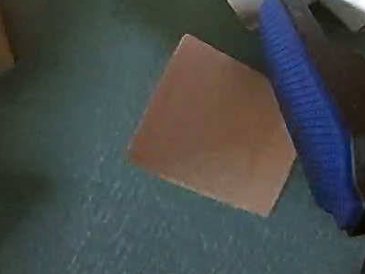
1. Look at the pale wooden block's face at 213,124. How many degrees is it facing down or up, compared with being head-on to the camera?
Up by 2°
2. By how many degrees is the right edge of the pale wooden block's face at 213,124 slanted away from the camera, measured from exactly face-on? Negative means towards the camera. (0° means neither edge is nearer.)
11
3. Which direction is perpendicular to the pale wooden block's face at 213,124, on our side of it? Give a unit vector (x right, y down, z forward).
x=0.14, y=-0.01, z=-0.99
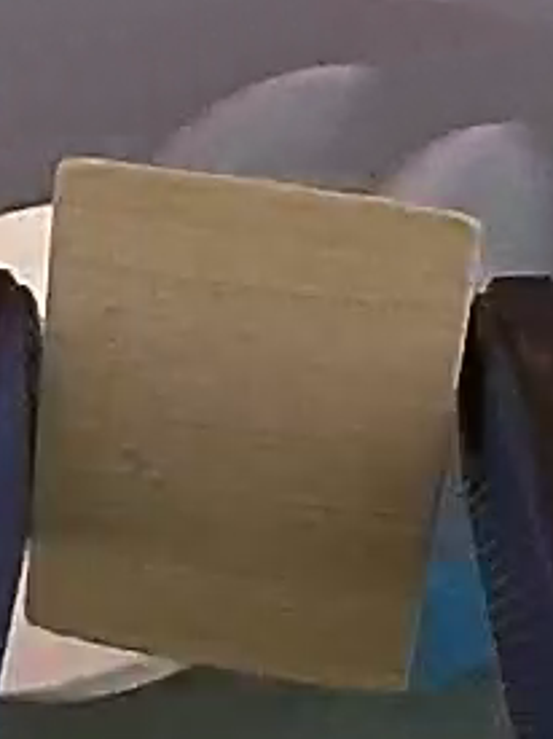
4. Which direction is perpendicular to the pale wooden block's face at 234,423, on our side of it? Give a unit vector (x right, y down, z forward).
x=-0.10, y=0.38, z=-0.92
